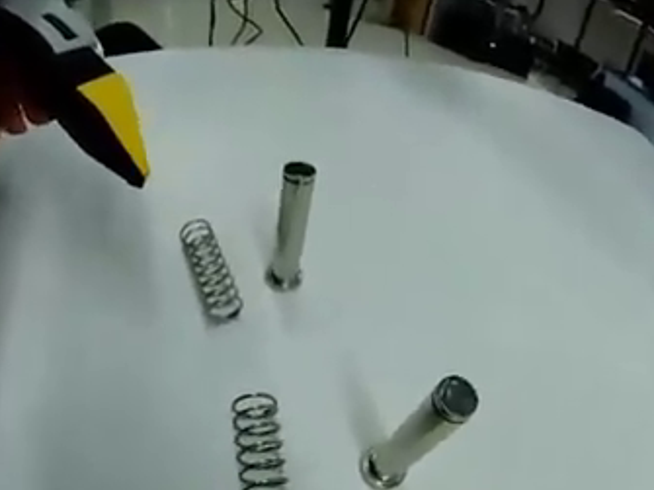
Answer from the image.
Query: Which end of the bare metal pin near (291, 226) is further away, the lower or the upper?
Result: The lower end
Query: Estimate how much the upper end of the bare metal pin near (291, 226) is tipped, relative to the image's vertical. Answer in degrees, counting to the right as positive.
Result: 9
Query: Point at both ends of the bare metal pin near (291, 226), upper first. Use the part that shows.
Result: (301, 162) and (281, 290)
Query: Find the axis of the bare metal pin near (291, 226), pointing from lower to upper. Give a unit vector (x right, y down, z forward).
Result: [0.18, -0.71, -0.68]
